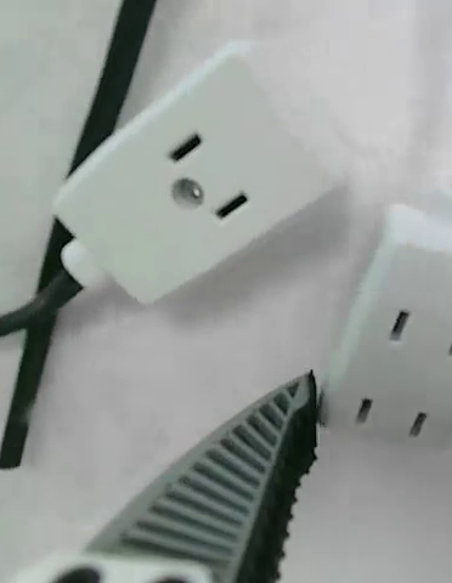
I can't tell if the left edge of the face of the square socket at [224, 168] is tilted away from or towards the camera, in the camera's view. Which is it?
away
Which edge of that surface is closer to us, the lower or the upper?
upper
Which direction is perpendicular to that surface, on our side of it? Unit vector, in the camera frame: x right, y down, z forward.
[-0.22, 0.46, -0.86]
